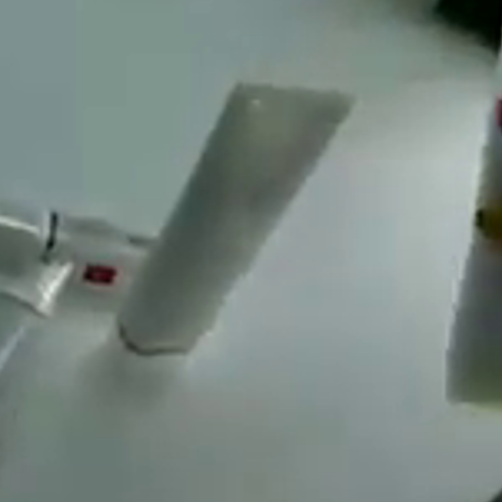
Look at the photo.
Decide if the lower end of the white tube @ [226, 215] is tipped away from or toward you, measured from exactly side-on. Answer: Away from me.
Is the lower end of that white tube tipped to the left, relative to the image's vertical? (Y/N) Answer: Y
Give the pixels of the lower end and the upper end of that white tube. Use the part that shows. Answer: [143, 354] and [308, 74]
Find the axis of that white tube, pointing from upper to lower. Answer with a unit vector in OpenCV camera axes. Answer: [-0.42, 0.68, 0.60]
